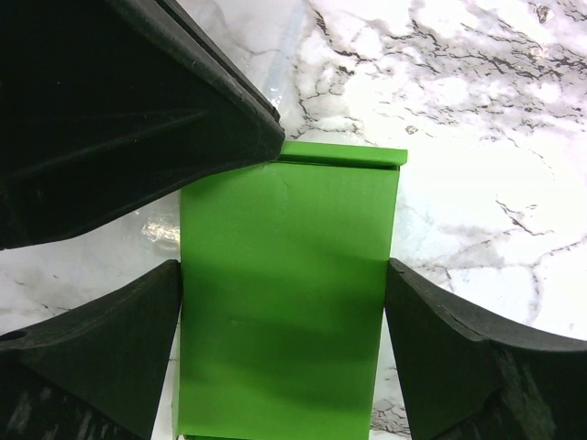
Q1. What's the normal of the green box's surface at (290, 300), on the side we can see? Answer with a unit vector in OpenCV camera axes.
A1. [-0.01, 0.14, -0.99]

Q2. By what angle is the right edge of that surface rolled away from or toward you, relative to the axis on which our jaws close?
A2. 0°.

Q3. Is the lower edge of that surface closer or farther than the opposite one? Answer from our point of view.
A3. Farther.

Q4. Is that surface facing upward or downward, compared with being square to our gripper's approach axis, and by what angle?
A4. 42° up.

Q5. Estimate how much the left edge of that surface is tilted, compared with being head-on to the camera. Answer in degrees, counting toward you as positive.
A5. -1

